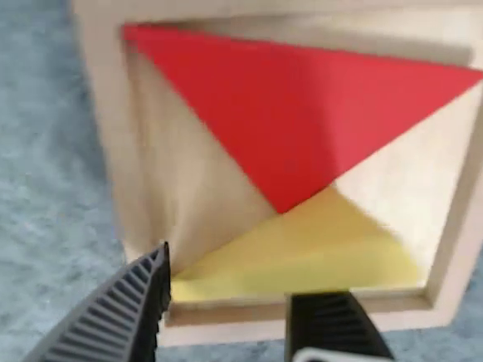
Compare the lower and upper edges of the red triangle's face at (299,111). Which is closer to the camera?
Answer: Upper
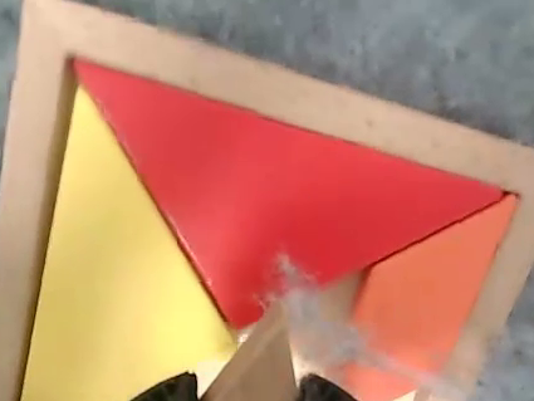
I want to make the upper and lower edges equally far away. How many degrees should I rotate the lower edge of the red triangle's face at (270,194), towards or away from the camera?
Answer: Turn it towards the camera by 10°
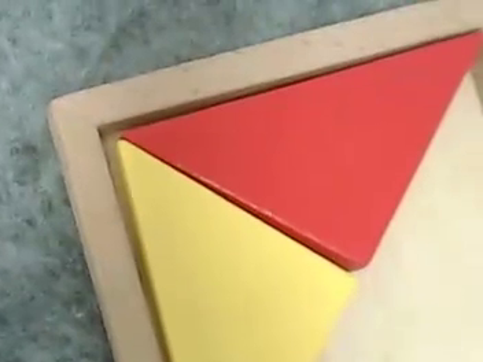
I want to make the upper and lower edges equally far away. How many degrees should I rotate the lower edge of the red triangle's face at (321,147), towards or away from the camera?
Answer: Turn it away from the camera by 18°
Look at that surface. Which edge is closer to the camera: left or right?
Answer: Left
